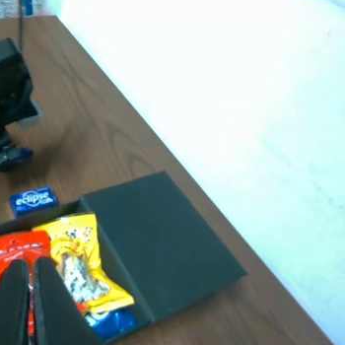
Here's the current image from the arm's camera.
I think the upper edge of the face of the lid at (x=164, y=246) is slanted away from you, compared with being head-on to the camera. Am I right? Yes
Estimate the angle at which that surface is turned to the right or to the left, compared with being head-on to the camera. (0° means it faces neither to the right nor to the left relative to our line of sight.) 30° right
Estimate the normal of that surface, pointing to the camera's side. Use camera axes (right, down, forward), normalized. (0.45, -0.61, -0.66)
